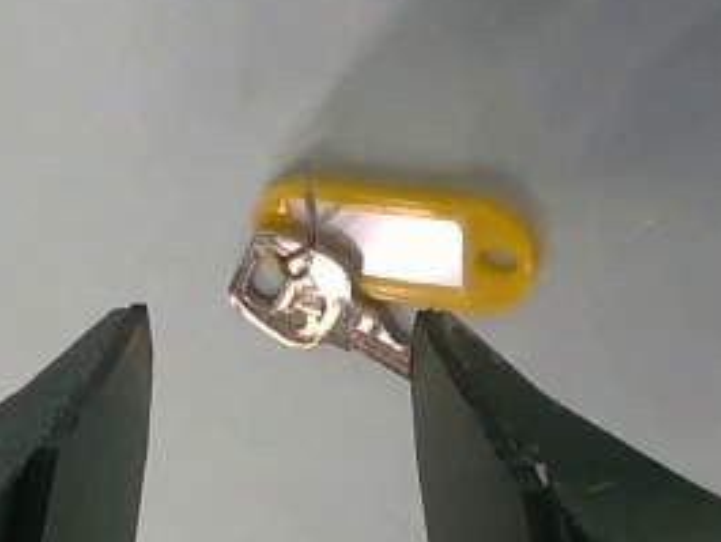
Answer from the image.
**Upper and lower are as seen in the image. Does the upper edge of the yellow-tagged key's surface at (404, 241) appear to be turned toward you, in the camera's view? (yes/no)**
Yes

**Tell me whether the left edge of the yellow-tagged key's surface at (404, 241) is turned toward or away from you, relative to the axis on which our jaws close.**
Away

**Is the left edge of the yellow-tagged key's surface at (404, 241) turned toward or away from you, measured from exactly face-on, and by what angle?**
Away by 23°

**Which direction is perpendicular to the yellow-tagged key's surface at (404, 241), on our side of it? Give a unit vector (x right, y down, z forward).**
x=-0.38, y=0.48, z=-0.79

